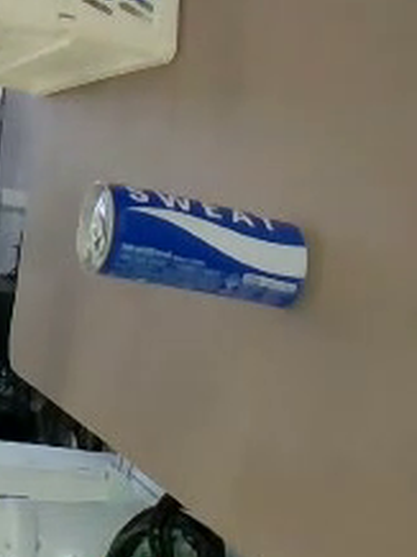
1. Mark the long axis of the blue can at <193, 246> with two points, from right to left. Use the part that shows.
<306, 271> and <78, 224>
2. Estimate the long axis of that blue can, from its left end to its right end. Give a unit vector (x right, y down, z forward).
[0.90, 0.16, 0.40]
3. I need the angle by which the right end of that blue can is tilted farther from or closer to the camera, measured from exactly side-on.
Farther from the camera by 23 deg.
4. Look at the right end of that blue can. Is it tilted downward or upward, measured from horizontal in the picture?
Downward.
